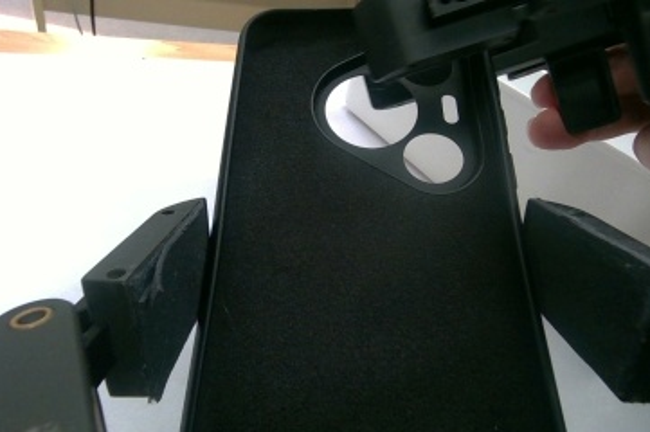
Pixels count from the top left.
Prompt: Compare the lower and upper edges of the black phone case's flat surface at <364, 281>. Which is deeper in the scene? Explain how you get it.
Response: Normal (right, down, forward): [-0.01, -0.41, -0.91]
Result: Upper

